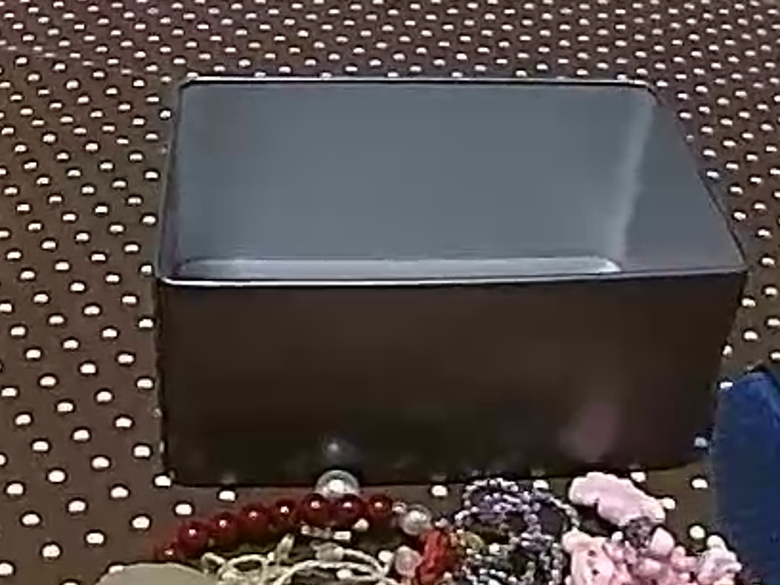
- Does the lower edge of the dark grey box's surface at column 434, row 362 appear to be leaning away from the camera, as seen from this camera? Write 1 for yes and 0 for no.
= 1
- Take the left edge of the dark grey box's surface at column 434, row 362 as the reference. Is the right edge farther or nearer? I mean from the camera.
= farther
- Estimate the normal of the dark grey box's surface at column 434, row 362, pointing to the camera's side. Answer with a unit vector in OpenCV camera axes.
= x=0.13, y=0.63, z=-0.77
